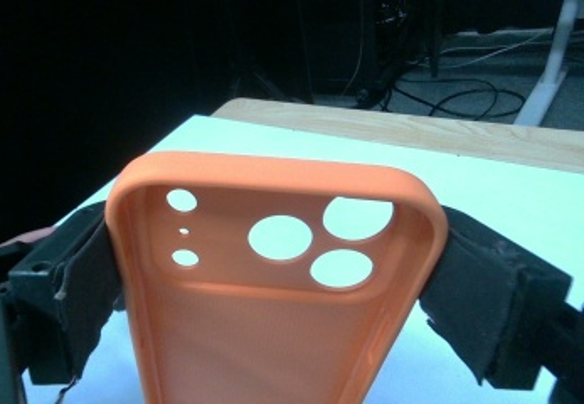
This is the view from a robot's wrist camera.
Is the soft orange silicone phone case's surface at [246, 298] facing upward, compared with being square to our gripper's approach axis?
No.
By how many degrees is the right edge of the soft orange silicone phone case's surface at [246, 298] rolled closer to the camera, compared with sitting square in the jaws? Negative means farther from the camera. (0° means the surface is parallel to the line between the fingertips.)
5
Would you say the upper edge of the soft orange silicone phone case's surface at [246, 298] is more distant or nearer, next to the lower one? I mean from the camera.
Nearer.
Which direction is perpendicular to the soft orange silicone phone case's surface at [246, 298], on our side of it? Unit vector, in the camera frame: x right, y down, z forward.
(0.08, 0.47, -0.88)
